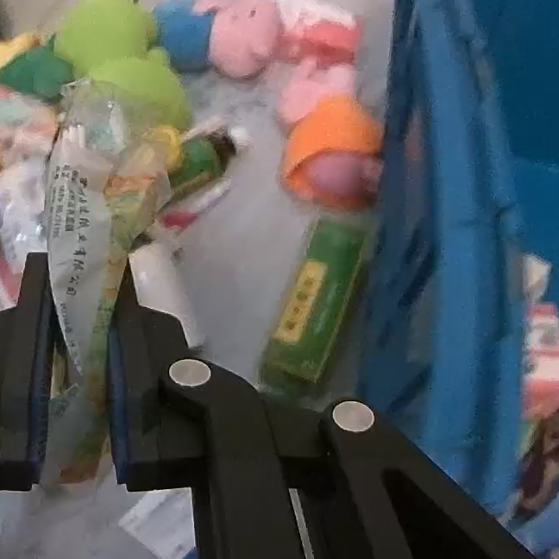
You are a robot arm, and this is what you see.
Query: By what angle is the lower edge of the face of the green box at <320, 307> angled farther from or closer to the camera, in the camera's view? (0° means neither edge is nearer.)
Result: closer by 27°
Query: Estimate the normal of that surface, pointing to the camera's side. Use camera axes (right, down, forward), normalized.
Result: x=0.08, y=-0.49, z=-0.87
